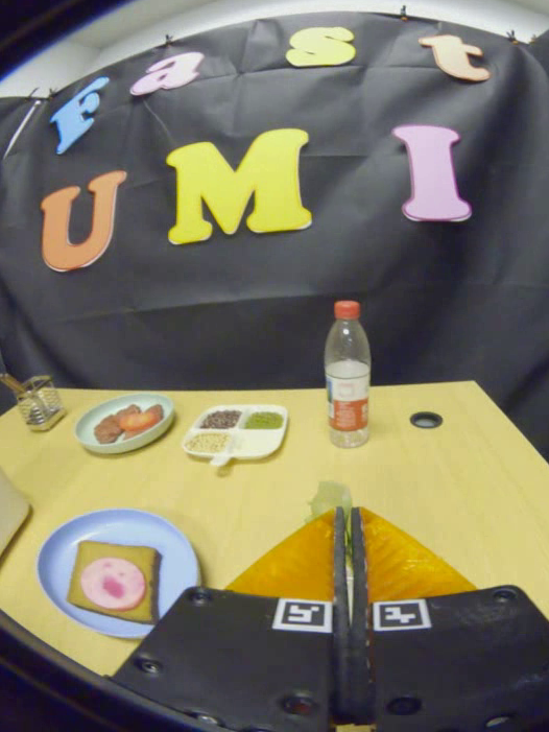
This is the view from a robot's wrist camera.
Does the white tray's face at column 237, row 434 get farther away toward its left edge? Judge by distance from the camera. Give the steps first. Normal (right, down, forward): [-0.11, -0.92, -0.37]
Result: yes
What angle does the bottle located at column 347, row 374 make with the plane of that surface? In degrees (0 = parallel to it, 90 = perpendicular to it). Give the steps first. Ends: lower column 349, row 447; upper column 346, row 301
Axis, upper to lower (right, down, forward): [0.08, 0.96, 0.26]
Other normal: [-0.11, -0.92, -0.37]
Result: 83°
